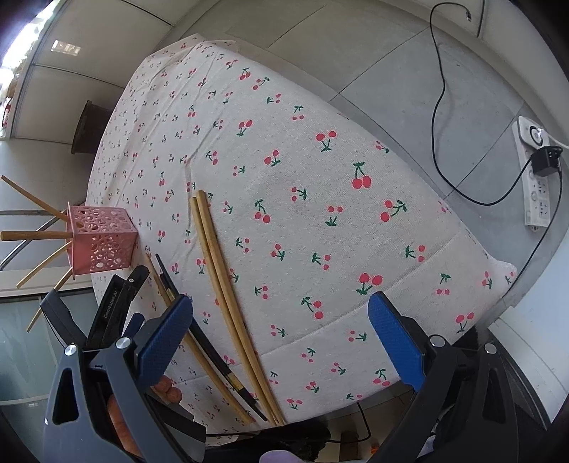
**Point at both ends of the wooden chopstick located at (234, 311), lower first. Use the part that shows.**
(282, 424) and (200, 190)

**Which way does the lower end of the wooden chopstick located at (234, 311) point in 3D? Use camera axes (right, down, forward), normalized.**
(0.32, 0.94, -0.15)

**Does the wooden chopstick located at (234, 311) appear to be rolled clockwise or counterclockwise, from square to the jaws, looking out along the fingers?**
CCW.

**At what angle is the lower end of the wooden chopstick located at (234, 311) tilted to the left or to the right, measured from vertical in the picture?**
19° right.

